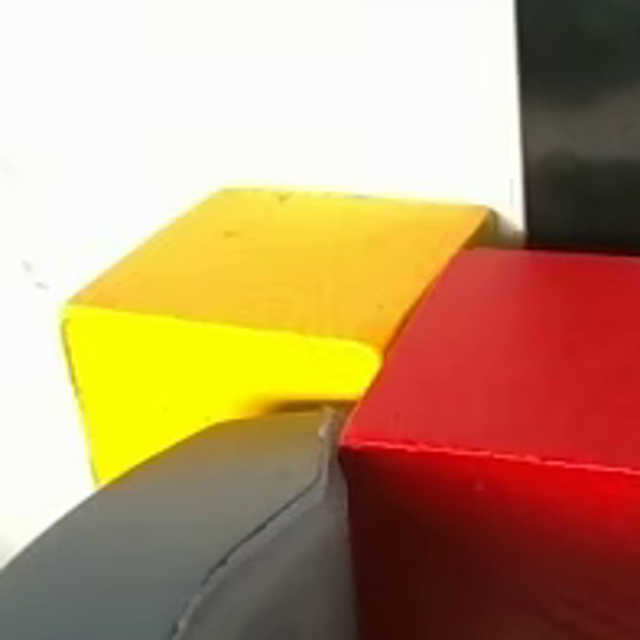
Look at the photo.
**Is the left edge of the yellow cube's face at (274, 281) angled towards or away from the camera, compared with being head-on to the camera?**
Away

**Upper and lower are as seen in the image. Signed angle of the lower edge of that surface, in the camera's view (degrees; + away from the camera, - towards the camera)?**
-66

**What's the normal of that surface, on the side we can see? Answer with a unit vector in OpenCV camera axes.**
(-0.08, -0.90, -0.43)

